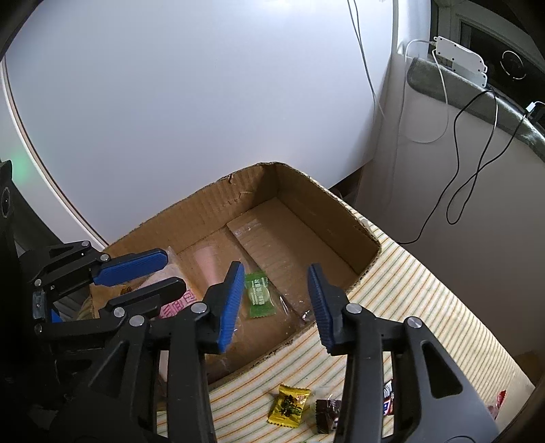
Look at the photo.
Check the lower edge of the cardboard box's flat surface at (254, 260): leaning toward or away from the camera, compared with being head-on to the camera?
toward
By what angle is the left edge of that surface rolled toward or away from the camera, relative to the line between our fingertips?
4 degrees away
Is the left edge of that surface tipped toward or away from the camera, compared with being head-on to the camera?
away
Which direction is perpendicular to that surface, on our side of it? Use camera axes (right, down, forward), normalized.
(-0.08, -0.61, -0.79)
